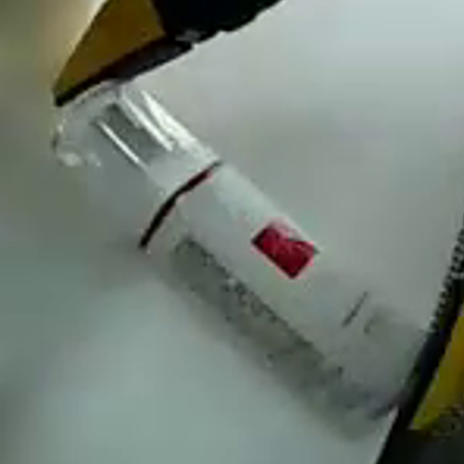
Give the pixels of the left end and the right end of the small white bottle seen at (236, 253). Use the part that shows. (78, 100) and (401, 394)
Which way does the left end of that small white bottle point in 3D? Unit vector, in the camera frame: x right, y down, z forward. x=-0.73, y=-0.68, z=0.10
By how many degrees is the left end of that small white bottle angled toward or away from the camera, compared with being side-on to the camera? 5° away
